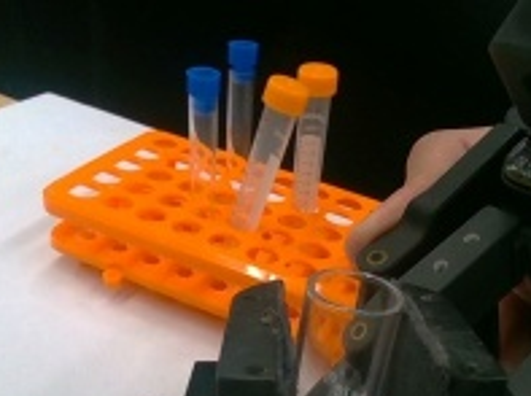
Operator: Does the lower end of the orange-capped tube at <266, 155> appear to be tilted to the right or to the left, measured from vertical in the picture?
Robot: left
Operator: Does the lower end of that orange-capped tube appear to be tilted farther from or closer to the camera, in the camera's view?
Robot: farther
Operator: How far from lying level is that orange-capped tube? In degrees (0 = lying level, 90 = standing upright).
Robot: 81°
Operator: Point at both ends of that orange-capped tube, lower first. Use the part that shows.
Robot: <242, 228> and <291, 78>
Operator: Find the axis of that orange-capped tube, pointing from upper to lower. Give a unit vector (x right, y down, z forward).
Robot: x=-0.28, y=0.82, z=0.50
